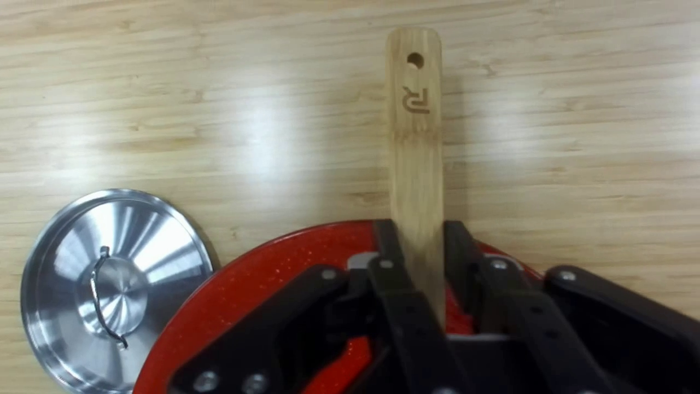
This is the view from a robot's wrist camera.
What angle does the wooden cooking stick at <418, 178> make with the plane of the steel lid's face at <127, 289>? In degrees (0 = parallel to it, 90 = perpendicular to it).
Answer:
5 degrees.
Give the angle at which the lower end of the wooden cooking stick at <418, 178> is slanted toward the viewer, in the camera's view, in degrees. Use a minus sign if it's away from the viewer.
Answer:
2
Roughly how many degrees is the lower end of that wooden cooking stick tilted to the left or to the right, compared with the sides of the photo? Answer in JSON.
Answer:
{"direction": "right", "degrees": 4}
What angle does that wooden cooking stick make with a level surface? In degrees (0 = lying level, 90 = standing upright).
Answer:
3 degrees.
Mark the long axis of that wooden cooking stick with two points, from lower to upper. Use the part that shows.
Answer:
<429, 325> and <407, 27>
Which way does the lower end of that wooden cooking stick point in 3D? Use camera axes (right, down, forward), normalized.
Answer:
(0.07, 1.00, 0.00)
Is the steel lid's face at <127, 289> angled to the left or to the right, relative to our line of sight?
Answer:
Left.
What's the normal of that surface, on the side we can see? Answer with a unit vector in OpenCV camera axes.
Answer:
(-0.15, -0.08, -0.99)
